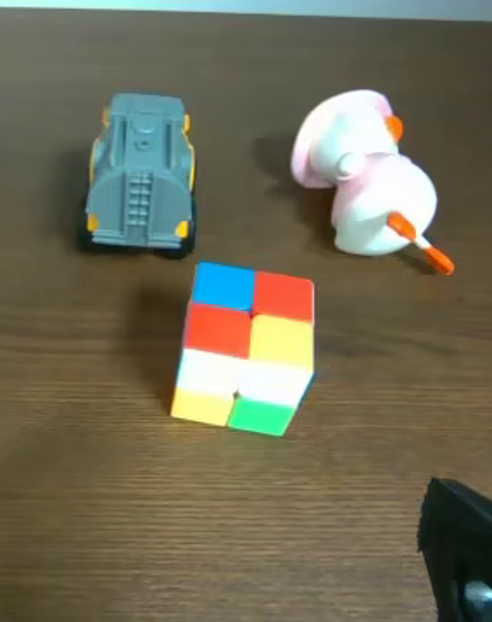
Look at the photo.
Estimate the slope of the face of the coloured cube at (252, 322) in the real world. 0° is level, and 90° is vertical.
4°
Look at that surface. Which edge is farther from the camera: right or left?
the right edge
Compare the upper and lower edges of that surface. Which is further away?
the upper edge
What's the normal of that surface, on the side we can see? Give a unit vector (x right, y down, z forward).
[0.19, -0.62, -0.76]
